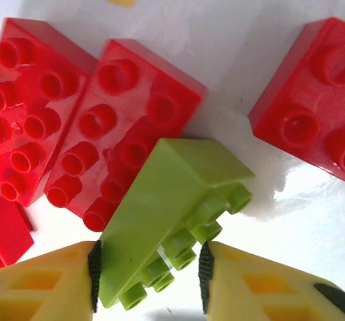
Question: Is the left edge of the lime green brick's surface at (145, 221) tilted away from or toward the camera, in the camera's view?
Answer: away from the camera

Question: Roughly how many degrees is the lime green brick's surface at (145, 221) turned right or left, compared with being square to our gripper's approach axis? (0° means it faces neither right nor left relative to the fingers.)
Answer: left by 36 degrees

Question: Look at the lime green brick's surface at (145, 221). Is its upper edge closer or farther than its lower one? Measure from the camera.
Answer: closer

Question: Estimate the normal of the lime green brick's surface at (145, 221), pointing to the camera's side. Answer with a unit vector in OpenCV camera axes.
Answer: (-0.50, 0.15, -0.85)

